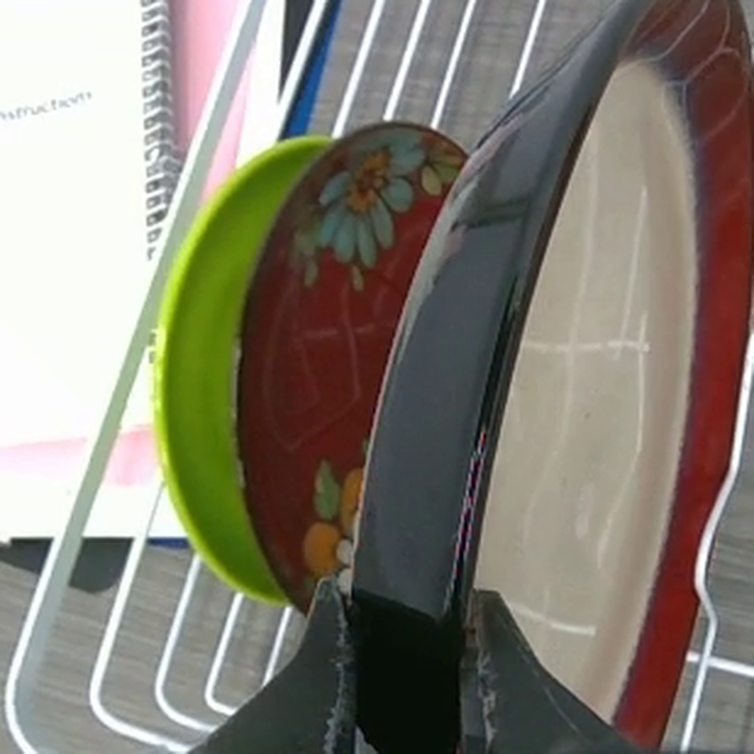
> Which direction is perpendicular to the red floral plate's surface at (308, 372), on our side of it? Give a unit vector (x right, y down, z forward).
x=0.78, y=0.02, z=-0.63
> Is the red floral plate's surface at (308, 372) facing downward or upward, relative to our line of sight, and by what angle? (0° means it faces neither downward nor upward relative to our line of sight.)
1 deg down
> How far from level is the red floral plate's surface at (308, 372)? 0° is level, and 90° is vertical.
70 deg
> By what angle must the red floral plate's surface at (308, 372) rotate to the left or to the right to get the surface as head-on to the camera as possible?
turn it 47 deg left
